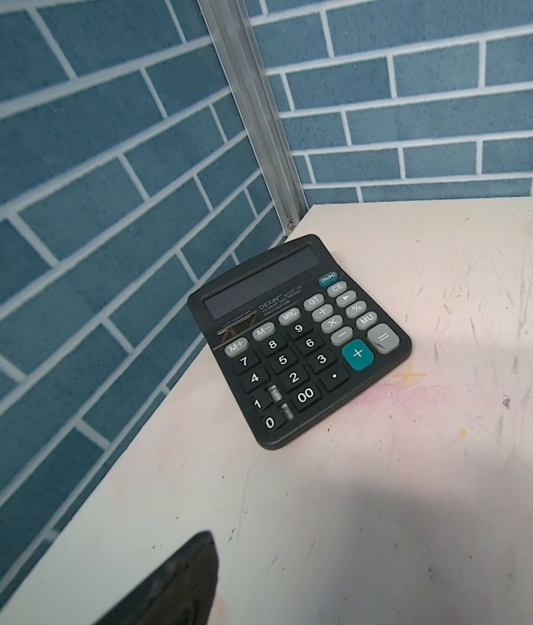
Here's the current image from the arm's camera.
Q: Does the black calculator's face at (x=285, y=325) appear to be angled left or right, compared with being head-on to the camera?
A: Left.
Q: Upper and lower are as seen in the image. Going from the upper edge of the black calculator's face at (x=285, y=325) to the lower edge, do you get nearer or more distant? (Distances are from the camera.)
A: Nearer.
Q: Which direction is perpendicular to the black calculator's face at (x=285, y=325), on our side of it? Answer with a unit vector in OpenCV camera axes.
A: [-0.30, -0.65, -0.69]
